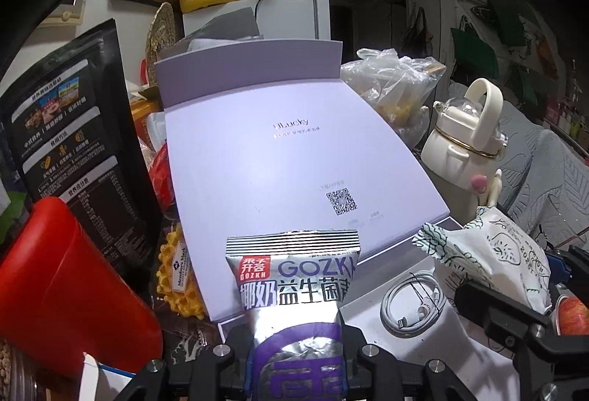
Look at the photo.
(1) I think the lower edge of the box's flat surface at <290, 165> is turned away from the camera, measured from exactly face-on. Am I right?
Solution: no
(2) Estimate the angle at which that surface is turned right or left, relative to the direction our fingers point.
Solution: 9 degrees right
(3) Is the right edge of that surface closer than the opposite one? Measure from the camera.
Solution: no
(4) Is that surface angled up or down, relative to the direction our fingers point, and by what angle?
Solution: 34 degrees up
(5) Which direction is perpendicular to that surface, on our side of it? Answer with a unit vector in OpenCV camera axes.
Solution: (0.14, -0.51, -0.85)
